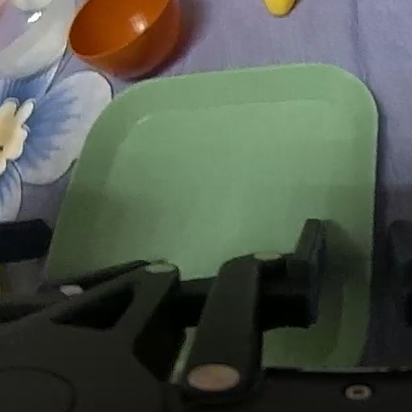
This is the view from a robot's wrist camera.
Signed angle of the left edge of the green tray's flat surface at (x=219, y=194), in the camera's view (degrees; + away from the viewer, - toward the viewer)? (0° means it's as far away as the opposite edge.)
28

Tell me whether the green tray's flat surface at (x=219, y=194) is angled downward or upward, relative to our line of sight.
Up.

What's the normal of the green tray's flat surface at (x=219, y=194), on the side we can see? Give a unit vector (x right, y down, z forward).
x=-0.43, y=-0.46, z=-0.78

